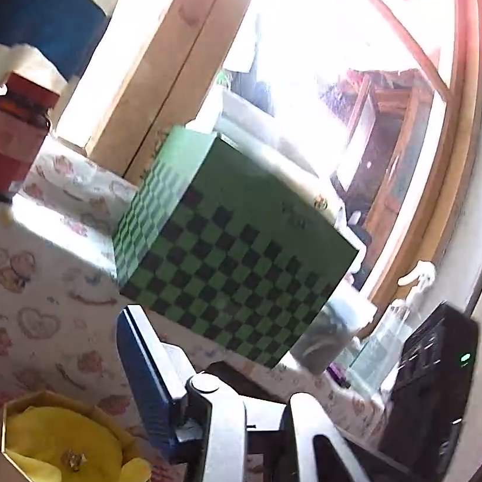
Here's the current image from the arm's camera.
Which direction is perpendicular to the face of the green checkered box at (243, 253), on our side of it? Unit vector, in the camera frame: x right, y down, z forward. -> (0.37, 0.35, -0.86)
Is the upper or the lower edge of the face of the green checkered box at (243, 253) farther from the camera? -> lower
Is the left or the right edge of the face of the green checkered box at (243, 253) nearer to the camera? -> left
